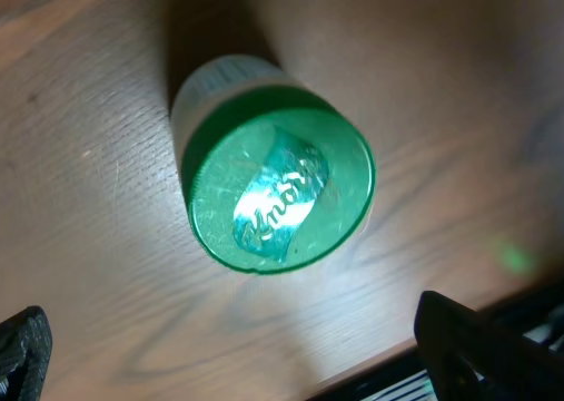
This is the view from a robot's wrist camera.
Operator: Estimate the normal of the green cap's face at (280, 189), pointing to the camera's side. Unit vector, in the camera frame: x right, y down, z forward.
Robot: (0.30, 0.44, -0.85)
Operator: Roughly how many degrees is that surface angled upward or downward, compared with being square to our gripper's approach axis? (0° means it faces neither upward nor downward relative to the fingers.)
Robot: Down by 1°.
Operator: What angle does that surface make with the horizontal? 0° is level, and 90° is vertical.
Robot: 6°.
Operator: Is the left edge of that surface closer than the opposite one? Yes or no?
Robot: Yes.
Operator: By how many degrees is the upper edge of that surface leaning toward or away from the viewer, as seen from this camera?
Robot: Toward by 25°.
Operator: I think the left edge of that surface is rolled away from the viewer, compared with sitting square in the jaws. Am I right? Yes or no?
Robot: No.
